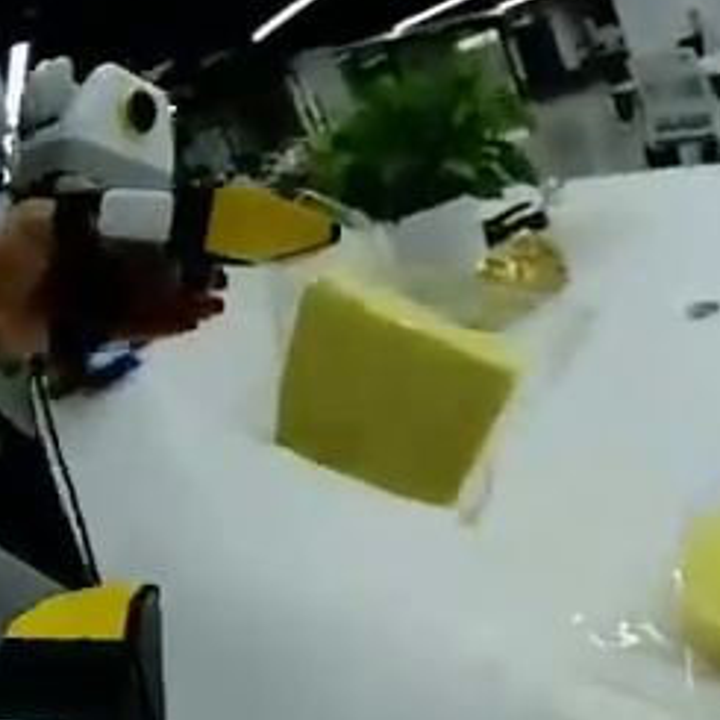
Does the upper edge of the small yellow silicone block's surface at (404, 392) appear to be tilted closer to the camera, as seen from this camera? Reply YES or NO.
YES
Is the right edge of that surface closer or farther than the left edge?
closer
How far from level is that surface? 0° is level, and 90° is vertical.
77 degrees
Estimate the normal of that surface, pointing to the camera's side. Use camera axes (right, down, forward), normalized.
[-0.35, 0.25, -0.90]
